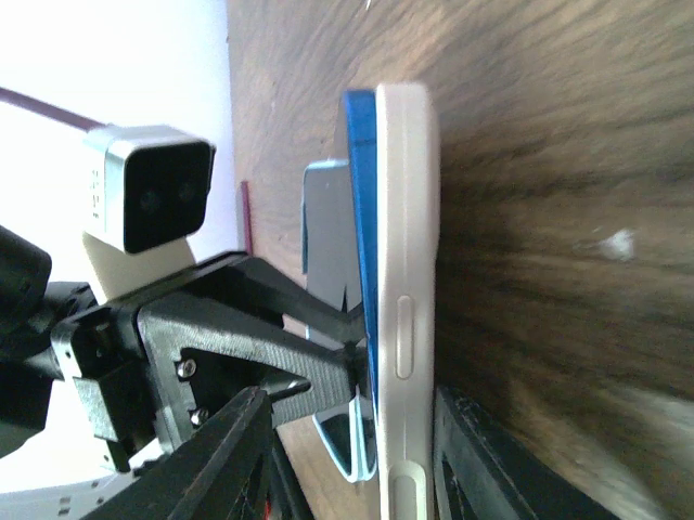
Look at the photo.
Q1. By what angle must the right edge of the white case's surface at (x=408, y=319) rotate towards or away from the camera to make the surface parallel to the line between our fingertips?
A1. turn it away from the camera by 3°

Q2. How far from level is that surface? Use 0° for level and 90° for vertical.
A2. 66°

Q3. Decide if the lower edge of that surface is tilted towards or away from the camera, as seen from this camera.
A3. away from the camera

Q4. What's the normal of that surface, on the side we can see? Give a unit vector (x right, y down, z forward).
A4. x=-0.06, y=0.13, z=-0.99

